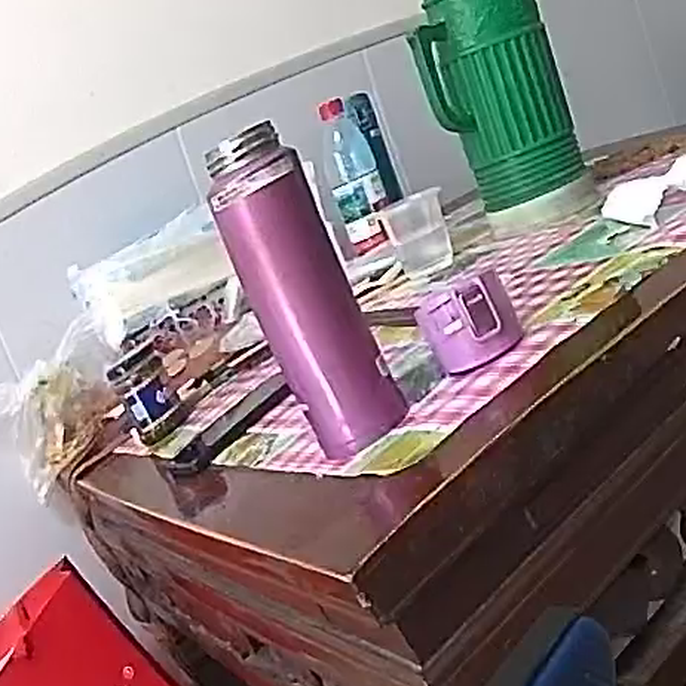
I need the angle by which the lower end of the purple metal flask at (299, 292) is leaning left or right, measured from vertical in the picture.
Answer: Right by 23°
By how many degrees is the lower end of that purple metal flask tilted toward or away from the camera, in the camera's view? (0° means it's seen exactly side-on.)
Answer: Away from the camera by 7°
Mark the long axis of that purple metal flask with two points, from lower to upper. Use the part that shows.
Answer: (372, 446) and (239, 132)
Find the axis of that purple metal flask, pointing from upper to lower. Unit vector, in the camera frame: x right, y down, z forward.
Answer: [0.44, 0.88, 0.18]
